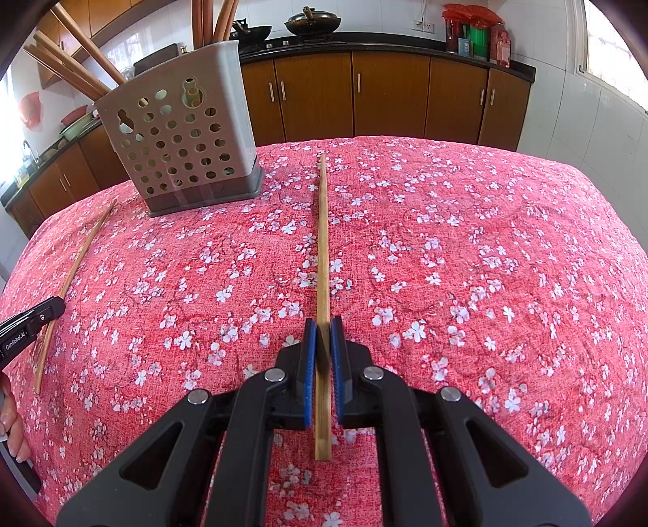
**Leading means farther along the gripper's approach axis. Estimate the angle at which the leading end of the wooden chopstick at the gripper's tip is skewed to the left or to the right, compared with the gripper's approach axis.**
0 degrees

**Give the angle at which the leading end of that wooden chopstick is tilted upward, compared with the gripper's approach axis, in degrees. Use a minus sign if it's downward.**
36

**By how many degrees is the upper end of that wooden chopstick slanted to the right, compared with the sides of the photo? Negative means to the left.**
0

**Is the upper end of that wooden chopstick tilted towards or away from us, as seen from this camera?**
Away

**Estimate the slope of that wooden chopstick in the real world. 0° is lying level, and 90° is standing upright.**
1 degree

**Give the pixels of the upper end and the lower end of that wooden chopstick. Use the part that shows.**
(x=323, y=153) and (x=323, y=460)

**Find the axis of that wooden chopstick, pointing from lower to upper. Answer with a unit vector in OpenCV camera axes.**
(0.00, -0.77, 0.64)

